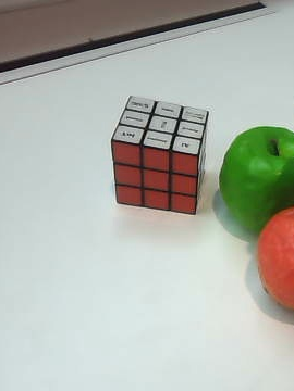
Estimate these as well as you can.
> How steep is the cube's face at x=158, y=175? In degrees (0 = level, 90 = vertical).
89°.
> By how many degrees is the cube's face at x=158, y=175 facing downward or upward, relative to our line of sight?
40° downward.
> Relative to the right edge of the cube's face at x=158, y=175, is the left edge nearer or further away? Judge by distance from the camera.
Further away.
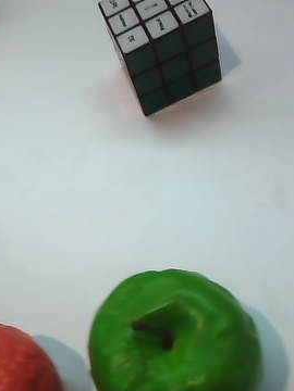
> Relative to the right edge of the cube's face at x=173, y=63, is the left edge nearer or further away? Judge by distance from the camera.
Nearer.
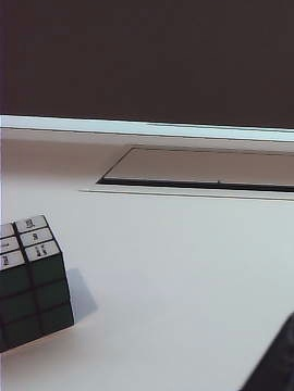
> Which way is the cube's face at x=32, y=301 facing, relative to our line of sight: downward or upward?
Downward.
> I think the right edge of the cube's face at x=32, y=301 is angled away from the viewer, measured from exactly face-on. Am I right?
Yes.
